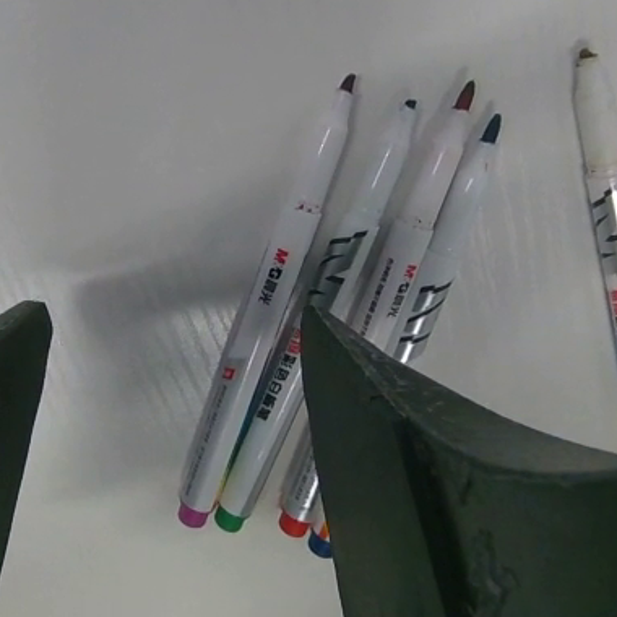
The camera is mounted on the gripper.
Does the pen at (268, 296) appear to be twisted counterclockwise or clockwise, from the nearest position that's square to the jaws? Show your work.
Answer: Ends: upper (353, 75); lower (181, 522)
Axis, lower to upper (right, down, forward): [0.36, -0.89, -0.29]
Fingers: [-0.09, -0.83, 0.55]
Result: CW
